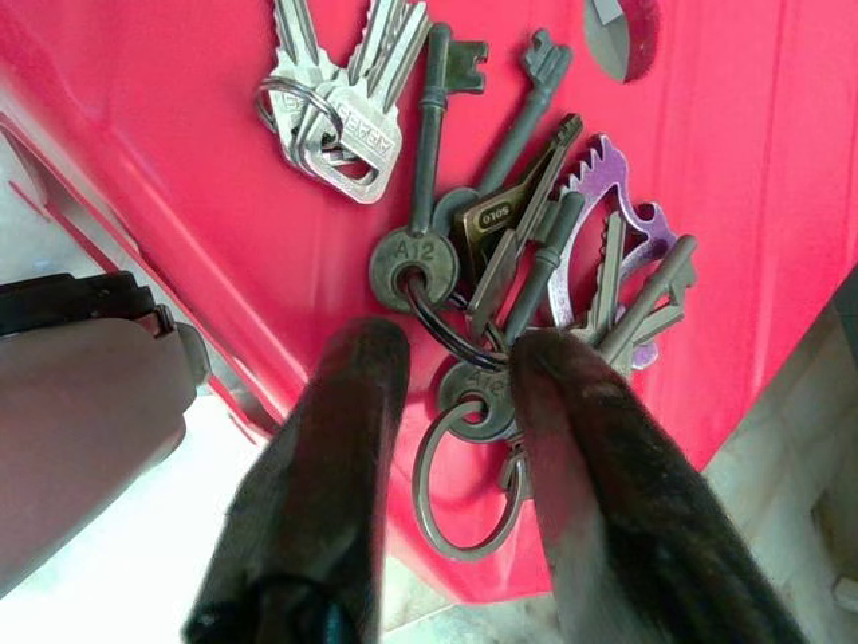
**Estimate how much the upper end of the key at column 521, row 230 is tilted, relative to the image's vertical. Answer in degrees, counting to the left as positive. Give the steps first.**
Ends: upper column 579, row 117; lower column 469, row 334
Result: -27

